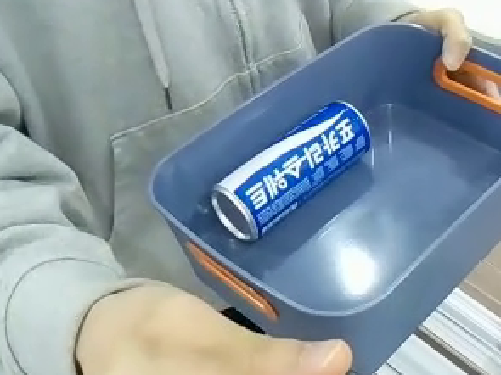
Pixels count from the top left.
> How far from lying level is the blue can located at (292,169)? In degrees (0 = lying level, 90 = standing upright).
3 degrees
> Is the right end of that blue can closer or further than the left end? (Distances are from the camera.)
further
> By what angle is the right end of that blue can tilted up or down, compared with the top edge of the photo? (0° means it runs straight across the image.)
up by 38 degrees
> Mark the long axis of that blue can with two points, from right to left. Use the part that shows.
(362,117) and (223,224)
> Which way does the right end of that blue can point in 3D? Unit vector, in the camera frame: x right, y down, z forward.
(0.73, -0.57, 0.38)
